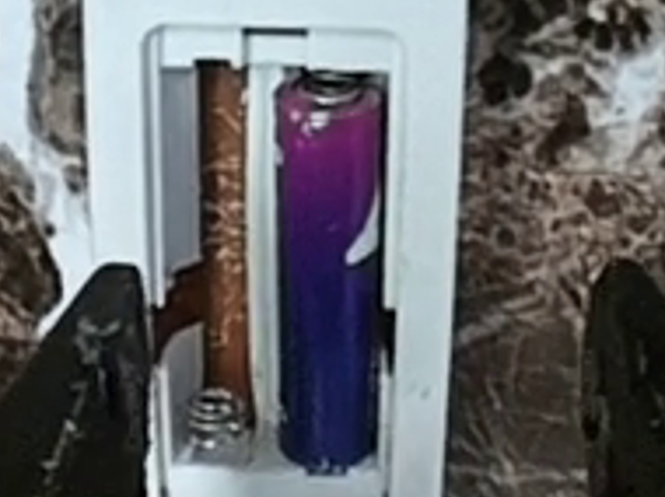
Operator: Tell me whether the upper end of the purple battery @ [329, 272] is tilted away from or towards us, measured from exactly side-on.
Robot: towards
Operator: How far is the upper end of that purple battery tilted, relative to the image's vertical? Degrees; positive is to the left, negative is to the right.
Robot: 1
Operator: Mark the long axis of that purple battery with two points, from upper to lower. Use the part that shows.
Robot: [328, 75] and [332, 470]
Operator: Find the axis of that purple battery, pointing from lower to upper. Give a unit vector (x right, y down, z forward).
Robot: (-0.01, -0.89, -0.46)
